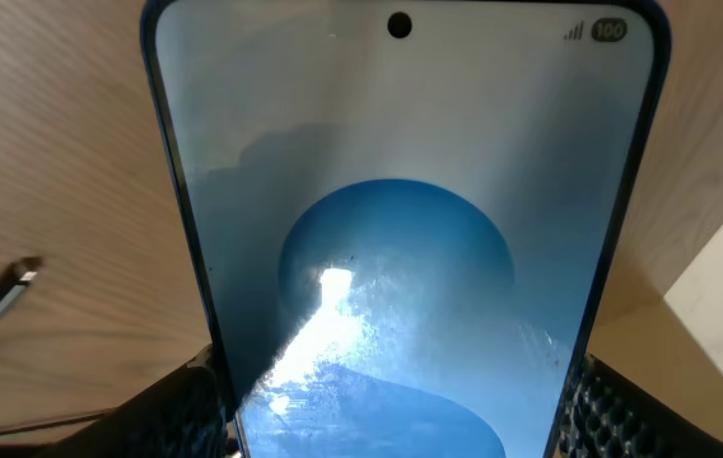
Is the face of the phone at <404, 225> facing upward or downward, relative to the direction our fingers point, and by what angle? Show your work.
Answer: Normal (right, down, forward): x=-0.12, y=0.43, z=-0.90
Fingers: x=0.09, y=-0.44, z=0.89
Result: 1 degree up.
